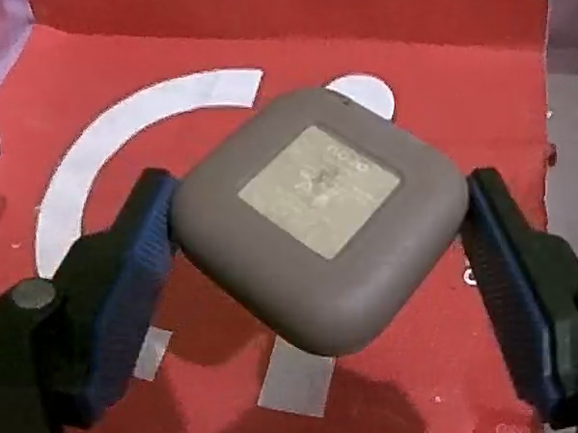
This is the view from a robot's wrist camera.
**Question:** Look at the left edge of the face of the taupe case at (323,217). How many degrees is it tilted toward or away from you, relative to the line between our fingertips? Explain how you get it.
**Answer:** Normal (right, down, forward): (-0.05, -0.49, -0.87)
Line between the fingertips: (1.00, 0.01, -0.05)
Result: Away by 1 degree.

